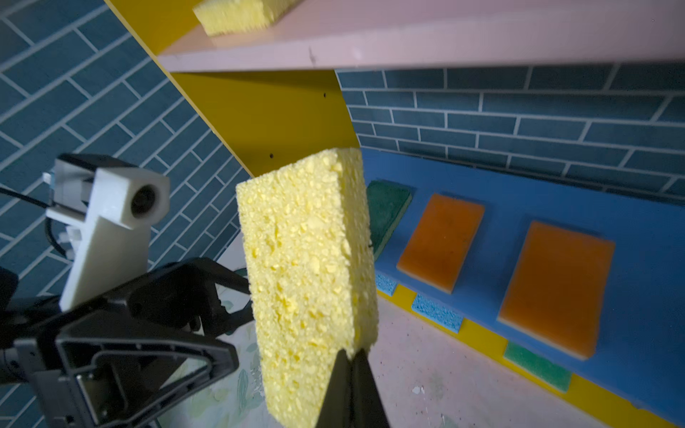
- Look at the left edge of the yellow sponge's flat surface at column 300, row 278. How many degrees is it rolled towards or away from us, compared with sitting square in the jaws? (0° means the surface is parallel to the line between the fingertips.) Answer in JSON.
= {"direction": "away", "degrees": 38}
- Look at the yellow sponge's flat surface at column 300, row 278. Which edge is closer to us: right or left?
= right
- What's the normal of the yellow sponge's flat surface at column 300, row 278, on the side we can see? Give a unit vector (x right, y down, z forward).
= (-0.63, 0.06, -0.77)
